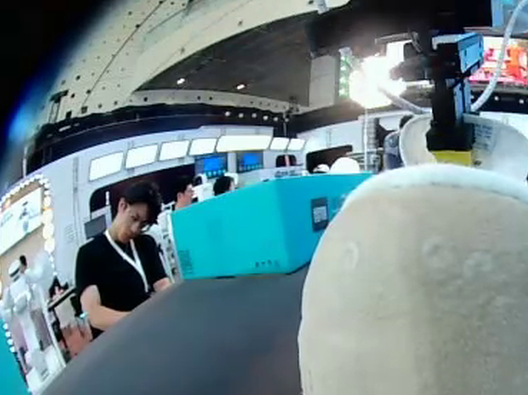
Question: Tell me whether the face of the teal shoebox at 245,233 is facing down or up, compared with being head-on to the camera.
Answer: Down

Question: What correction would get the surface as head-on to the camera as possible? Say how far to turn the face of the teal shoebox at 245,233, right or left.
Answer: Turn it right by 43 deg

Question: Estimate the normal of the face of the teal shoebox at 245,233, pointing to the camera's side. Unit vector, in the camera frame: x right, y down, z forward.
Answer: x=-0.64, y=0.13, z=-0.76

